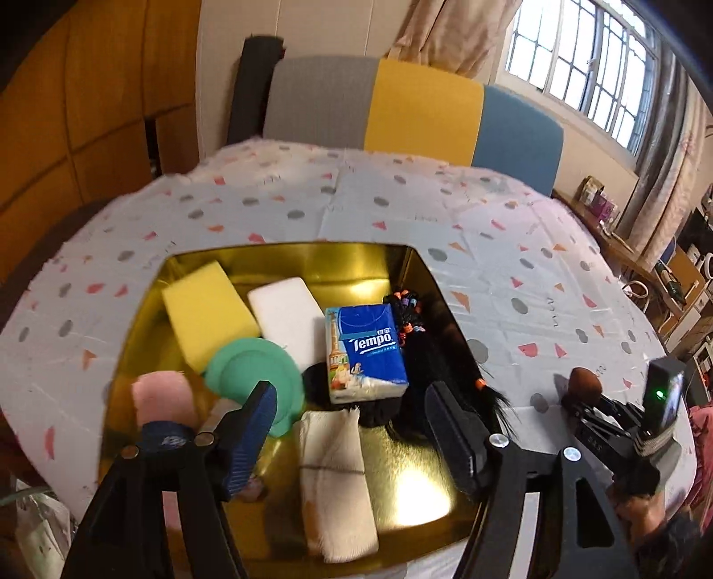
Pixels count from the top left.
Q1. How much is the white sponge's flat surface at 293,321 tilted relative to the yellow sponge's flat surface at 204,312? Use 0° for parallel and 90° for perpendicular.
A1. 5°

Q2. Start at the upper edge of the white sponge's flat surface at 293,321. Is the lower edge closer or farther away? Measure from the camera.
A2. closer

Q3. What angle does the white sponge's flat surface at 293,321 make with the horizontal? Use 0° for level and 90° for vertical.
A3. 4°

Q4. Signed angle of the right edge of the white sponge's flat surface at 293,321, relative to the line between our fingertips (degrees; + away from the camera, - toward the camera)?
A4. 8

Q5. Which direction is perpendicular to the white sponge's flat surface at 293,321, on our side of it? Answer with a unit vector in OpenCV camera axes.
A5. x=0.18, y=-0.69, z=-0.70

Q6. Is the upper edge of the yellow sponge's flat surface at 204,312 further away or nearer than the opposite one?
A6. further away

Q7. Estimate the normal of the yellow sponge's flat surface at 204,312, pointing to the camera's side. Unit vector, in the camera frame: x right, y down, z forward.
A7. x=0.12, y=-0.65, z=-0.75

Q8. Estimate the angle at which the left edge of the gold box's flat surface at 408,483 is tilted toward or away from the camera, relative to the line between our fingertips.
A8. toward the camera by 7°

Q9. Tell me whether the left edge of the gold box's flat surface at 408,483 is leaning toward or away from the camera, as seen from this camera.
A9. toward the camera

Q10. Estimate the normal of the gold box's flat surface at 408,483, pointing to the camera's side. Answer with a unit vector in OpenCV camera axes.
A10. x=0.15, y=-0.71, z=-0.69

